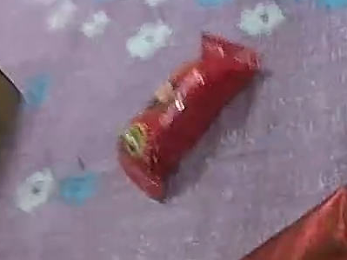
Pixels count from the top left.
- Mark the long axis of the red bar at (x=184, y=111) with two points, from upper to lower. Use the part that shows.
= (x=242, y=41) and (x=128, y=181)
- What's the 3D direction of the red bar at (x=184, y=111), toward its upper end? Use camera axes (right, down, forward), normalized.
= (0.62, -0.77, 0.12)
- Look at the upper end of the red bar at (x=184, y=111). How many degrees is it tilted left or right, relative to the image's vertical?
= 39 degrees right
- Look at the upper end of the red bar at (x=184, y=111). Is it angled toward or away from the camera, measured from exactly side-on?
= away
